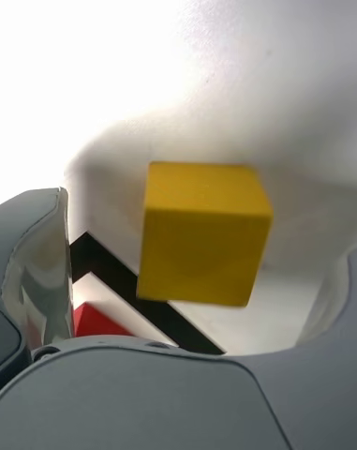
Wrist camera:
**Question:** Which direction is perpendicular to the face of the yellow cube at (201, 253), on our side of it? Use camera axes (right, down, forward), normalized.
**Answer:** (0.03, 0.50, -0.86)

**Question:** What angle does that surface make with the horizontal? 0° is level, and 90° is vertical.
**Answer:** 2°

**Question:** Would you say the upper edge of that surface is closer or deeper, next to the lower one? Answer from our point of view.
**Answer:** closer

